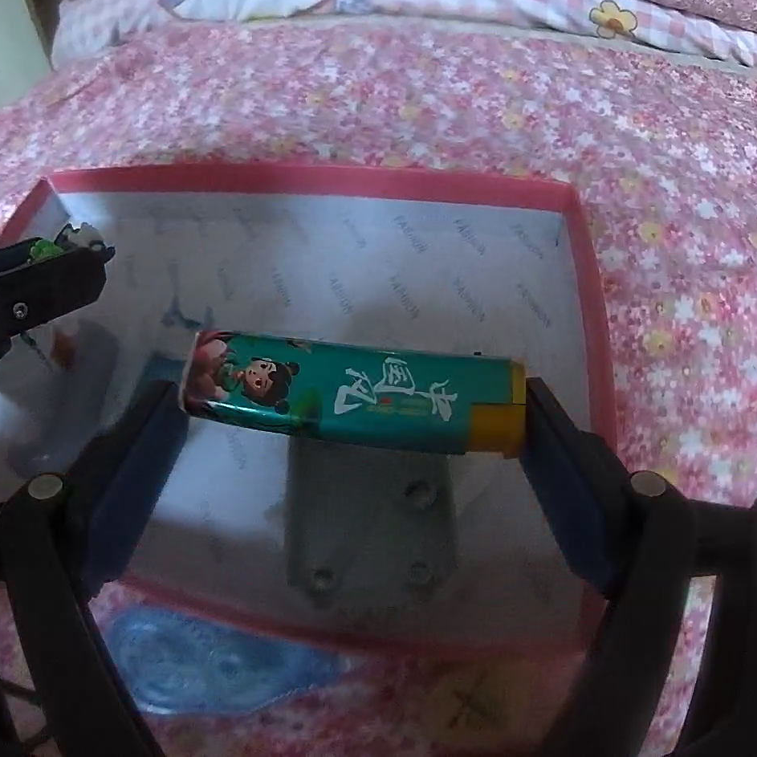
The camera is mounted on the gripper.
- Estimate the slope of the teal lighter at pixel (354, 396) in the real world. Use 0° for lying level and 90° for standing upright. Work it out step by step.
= Ends: right (526, 412); left (183, 368)
Axis, left to right (right, down, forward): x=0.98, y=0.12, z=-0.13
Up: x=-0.05, y=-0.47, z=-0.88
Result: 1°
